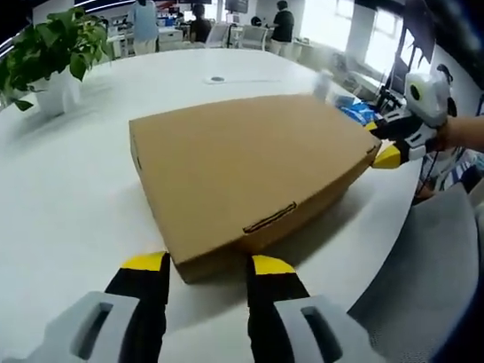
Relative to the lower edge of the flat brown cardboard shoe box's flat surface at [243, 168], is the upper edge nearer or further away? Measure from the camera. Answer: further away
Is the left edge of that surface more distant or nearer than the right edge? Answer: nearer
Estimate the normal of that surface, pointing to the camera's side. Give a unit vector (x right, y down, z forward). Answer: [0.16, -0.63, -0.76]
